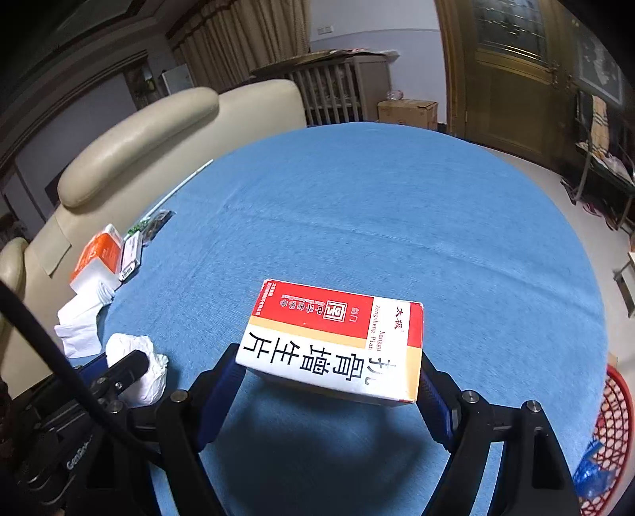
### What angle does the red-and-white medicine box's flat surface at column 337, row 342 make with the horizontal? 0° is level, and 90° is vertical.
10°

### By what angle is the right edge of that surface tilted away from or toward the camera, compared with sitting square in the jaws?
5° toward

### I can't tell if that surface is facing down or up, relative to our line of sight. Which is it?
up

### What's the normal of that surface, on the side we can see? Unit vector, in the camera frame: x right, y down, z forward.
(-0.10, -0.61, -0.79)

